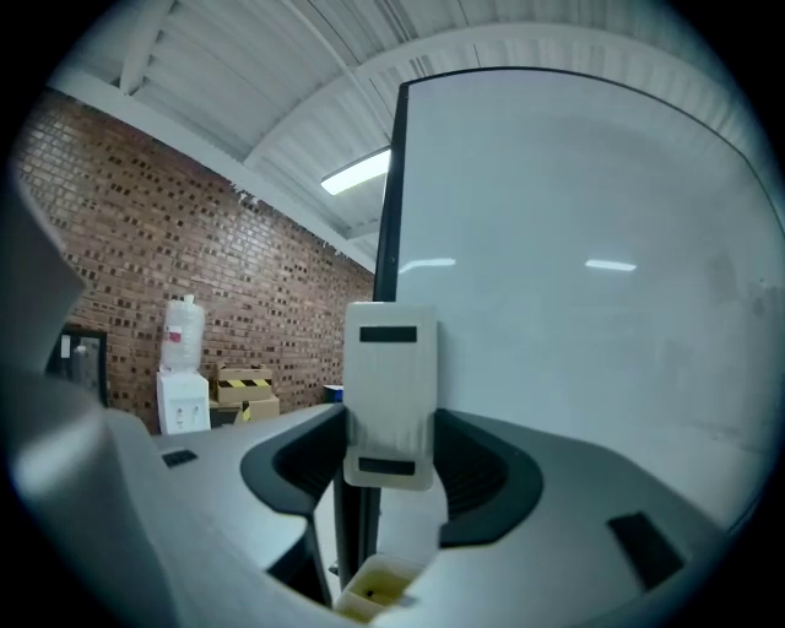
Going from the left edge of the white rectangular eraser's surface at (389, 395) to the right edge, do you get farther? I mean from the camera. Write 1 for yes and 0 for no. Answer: 0
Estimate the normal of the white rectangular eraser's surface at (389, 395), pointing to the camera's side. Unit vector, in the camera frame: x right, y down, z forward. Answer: [-0.13, -0.13, -0.98]
